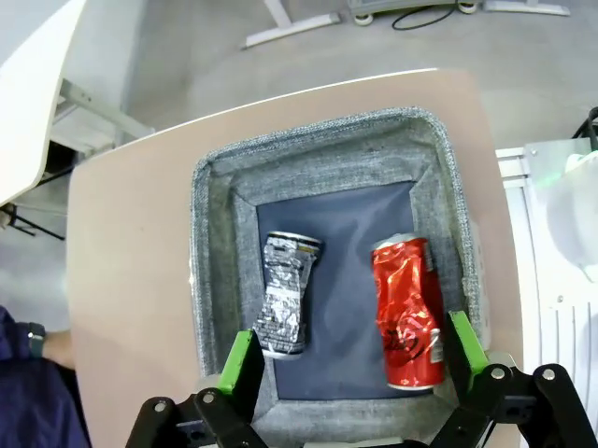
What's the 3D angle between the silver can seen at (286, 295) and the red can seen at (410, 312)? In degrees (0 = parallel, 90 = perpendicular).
15°
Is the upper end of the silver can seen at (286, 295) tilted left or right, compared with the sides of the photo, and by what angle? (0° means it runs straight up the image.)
Right by 8°
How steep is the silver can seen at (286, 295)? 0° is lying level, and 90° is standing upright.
2°
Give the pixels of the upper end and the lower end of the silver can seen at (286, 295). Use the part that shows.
(295, 233) and (277, 358)
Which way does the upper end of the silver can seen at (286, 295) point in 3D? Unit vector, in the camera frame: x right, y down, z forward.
(0.14, -0.97, 0.20)
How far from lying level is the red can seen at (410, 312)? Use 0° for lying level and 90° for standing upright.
3°
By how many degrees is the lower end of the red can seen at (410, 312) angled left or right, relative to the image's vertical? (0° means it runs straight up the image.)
Right by 6°
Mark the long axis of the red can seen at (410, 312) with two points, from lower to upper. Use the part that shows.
(417, 390) and (400, 234)
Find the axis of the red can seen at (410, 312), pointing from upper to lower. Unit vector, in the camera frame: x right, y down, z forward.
(0.11, 0.98, -0.18)
